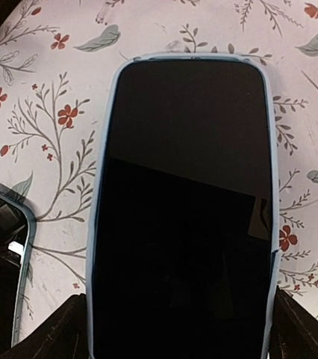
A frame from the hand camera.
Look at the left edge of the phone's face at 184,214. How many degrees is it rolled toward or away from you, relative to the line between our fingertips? away by 4 degrees
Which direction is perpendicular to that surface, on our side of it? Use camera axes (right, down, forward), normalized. x=-0.14, y=-0.21, z=-0.97
